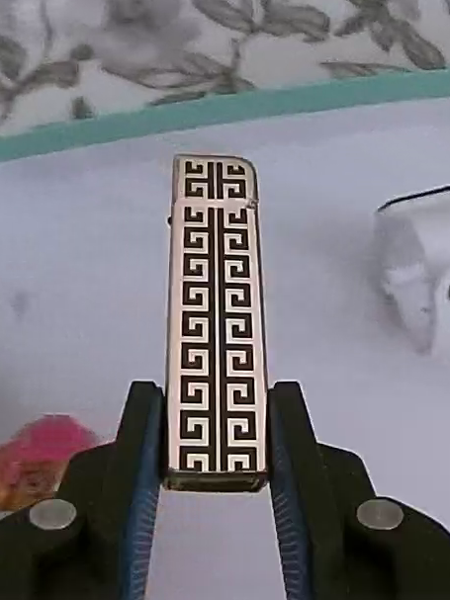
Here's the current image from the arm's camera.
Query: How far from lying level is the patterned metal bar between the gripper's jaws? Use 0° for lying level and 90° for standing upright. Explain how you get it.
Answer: Ends: lower (219, 491); upper (211, 154)
Axis, upper to lower (right, down, forward): [0.03, 0.87, -0.49]
Up: [-0.17, -0.37, -0.92]
Result: 7 degrees.
